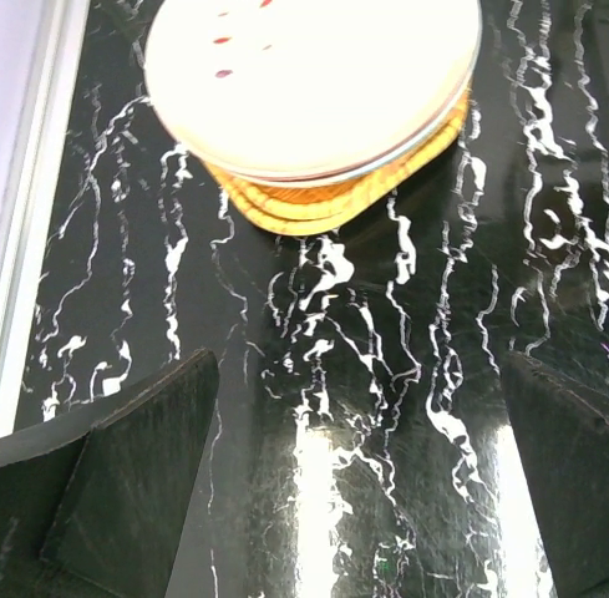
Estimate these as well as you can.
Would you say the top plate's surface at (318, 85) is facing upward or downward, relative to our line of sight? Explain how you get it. Normal (right, down, forward): x=-0.28, y=-0.29, z=-0.92
Result: upward
